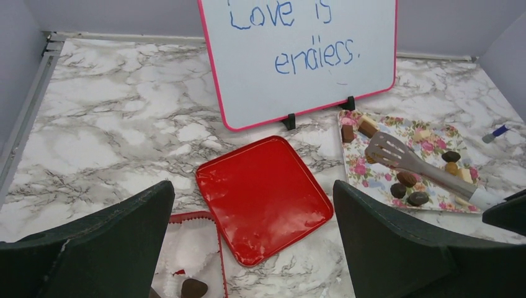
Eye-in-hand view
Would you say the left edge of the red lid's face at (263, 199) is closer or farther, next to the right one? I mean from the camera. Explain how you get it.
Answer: Normal (right, down, forward): (0.16, -0.52, -0.84)
Result: Closer.
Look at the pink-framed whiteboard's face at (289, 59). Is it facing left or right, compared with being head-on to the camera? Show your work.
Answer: Normal (right, down, forward): (0.40, 0.27, -0.88)
Result: Right.
